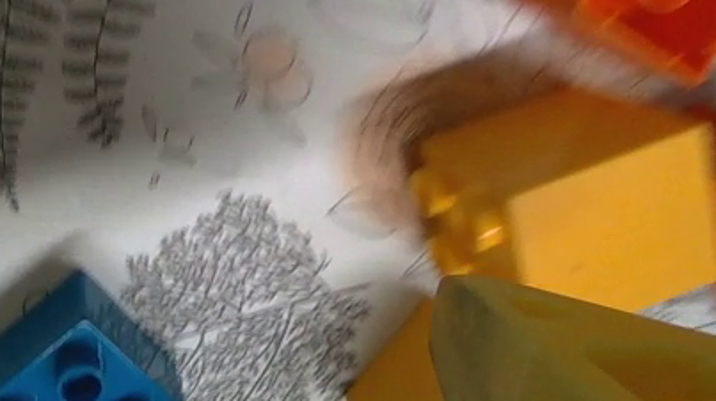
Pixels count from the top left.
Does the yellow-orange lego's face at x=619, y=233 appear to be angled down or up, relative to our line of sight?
down
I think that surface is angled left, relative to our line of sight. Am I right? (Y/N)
N
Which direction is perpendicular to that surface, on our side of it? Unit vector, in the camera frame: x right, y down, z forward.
[0.39, 0.35, -0.85]
